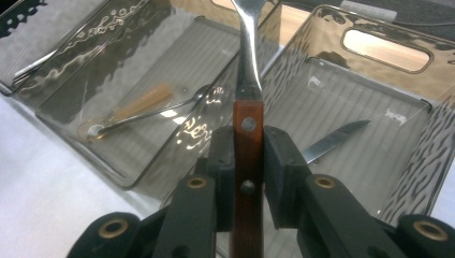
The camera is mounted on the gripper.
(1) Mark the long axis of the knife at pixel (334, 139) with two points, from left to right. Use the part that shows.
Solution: (303, 158) and (367, 118)
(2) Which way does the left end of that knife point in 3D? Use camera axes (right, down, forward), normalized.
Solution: [-0.86, 0.50, -0.10]
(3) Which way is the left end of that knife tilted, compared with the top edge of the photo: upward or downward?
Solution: down
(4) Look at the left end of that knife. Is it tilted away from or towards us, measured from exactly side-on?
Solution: towards
